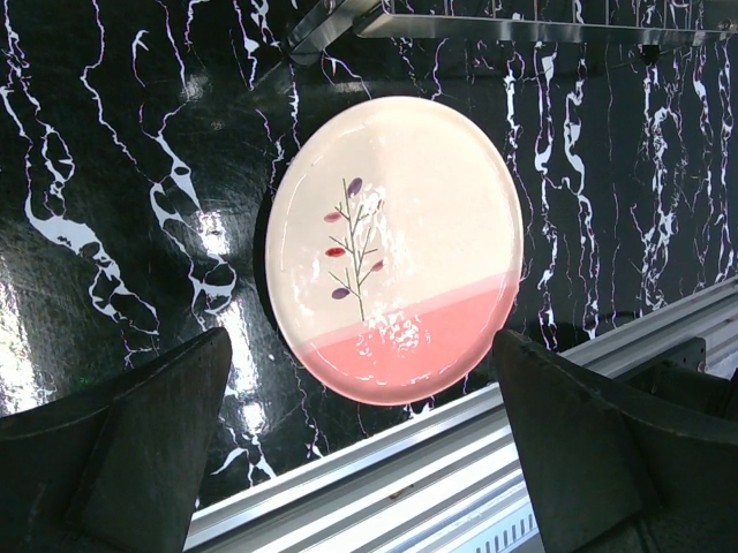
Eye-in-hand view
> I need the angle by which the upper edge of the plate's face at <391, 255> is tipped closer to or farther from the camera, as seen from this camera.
Closer by 5 deg.
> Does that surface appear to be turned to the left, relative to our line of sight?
No.
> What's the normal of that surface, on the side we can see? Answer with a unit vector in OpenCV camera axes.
[0.49, 0.12, -0.86]
